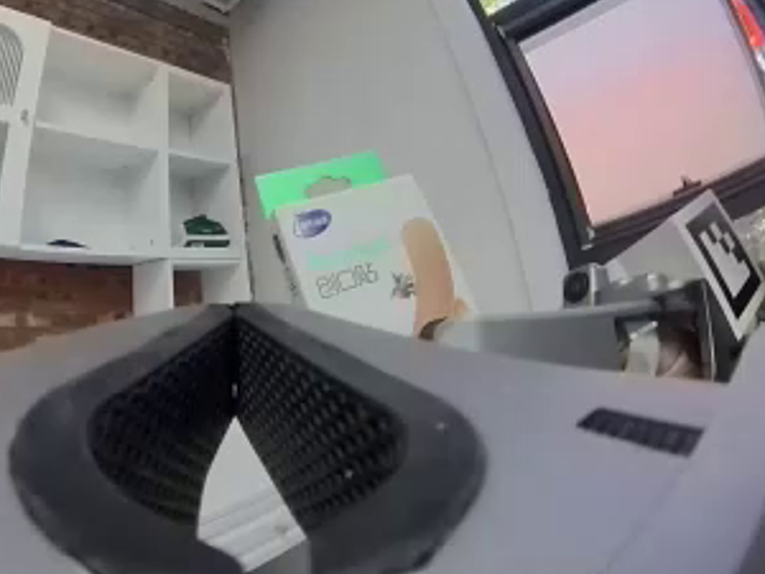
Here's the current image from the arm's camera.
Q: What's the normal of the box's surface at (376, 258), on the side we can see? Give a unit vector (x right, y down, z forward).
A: [0.42, -0.22, -0.88]
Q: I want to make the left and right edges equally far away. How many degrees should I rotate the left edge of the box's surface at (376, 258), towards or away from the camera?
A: turn it away from the camera by 25°
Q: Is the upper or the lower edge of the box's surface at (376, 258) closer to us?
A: the lower edge
